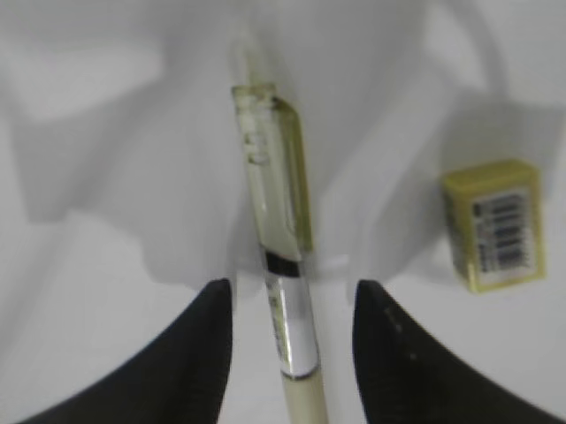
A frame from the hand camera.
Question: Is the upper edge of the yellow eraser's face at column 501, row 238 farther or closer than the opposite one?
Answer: Closer.

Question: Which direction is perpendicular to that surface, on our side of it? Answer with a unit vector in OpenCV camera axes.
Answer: x=0.01, y=0.32, z=-0.95

